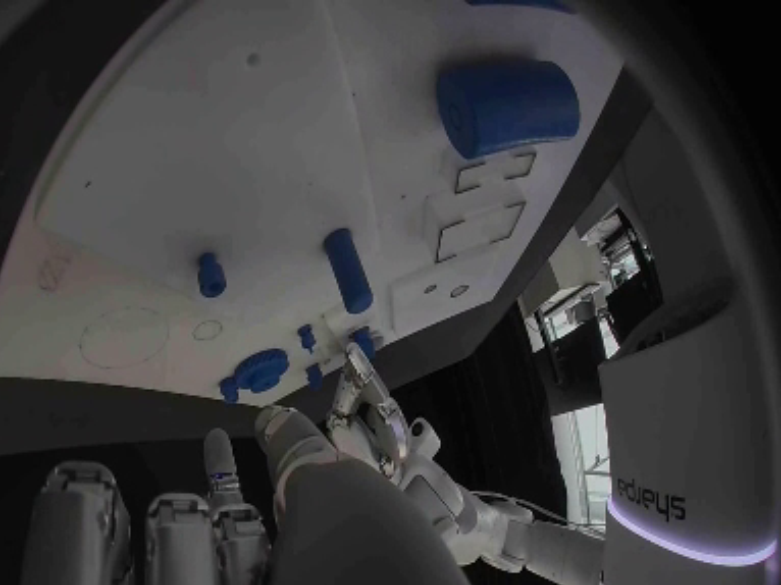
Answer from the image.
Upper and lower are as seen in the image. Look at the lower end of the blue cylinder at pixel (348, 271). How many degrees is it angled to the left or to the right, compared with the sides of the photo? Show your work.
Ends: lower (362, 311); upper (333, 232)
Result: to the right by 20°
